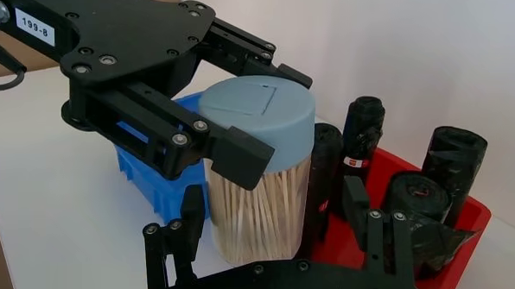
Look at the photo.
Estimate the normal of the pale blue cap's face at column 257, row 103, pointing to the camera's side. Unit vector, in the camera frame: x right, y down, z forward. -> (0.00, -0.77, -0.64)
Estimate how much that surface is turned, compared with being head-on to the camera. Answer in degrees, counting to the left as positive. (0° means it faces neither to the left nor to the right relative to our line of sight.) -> 0
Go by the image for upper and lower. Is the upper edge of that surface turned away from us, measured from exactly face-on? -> yep
